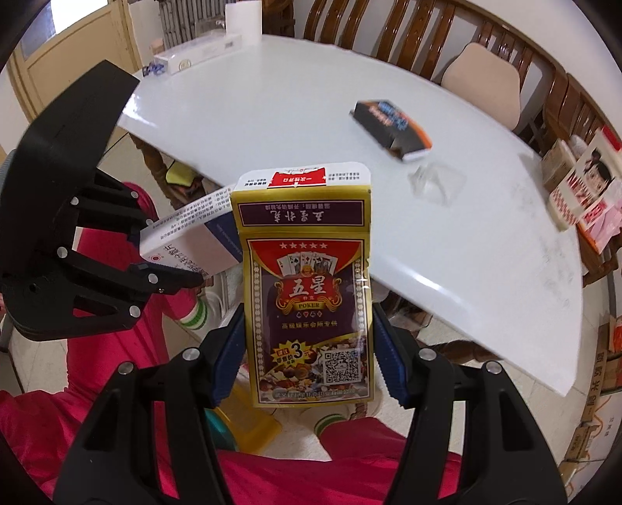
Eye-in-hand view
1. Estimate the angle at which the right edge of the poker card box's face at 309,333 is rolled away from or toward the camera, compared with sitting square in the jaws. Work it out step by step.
Normal (right, down, forward): (-0.02, -0.22, -0.97)
Line between the fingertips: (1.00, 0.00, 0.00)
Result: toward by 2°
